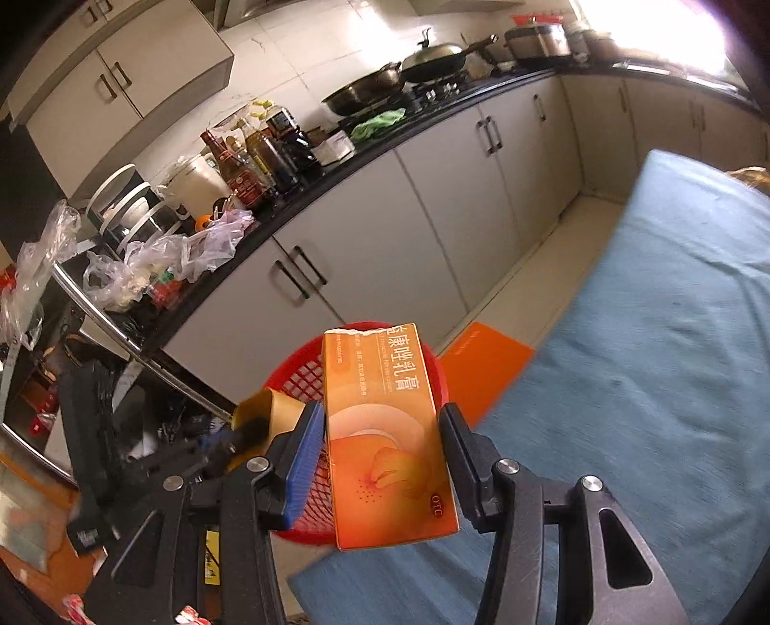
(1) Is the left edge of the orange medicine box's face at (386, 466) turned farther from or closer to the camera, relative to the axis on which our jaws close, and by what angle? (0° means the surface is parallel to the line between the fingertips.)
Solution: Farther by 5°.
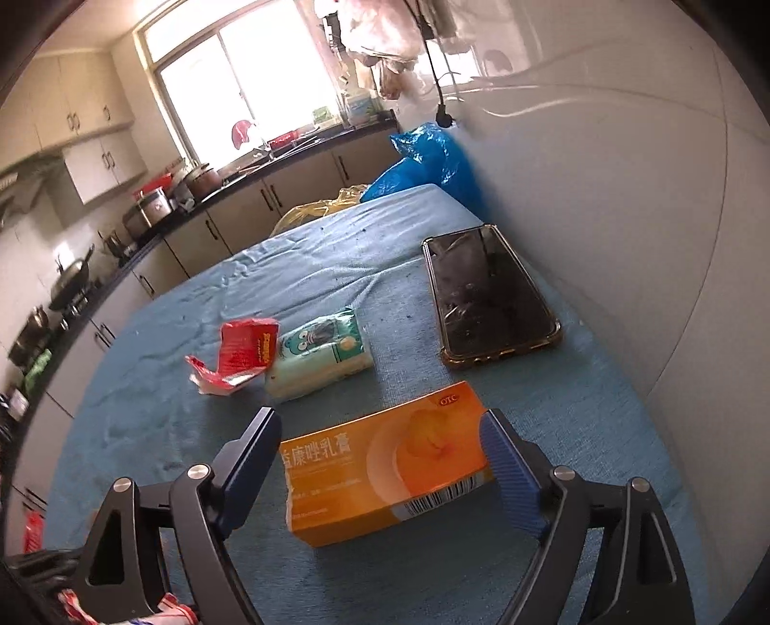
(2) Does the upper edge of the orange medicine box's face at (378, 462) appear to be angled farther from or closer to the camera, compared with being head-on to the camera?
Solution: Farther.
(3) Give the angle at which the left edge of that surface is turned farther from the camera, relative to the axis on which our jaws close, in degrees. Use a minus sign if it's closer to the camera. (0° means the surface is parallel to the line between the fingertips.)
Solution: 12
